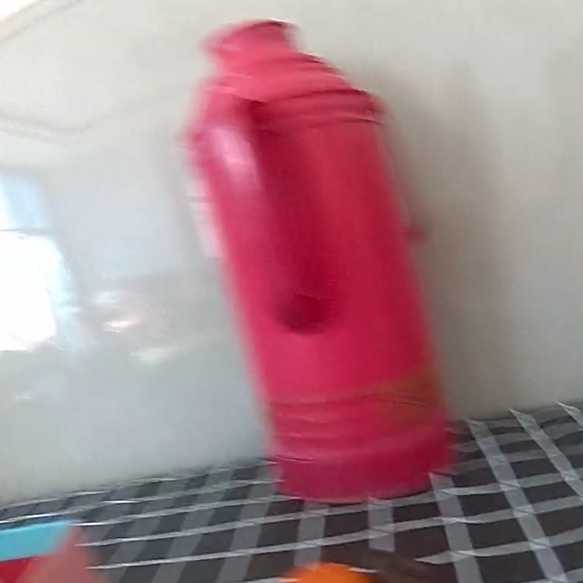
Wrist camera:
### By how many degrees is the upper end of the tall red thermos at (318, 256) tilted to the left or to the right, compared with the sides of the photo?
Left by 15 degrees

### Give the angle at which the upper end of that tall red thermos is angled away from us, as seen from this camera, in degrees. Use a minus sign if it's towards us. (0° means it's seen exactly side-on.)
-3

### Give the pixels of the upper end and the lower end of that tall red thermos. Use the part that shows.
(245, 21) and (369, 501)

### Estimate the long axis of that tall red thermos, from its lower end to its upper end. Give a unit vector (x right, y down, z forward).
[-0.23, -0.97, -0.09]

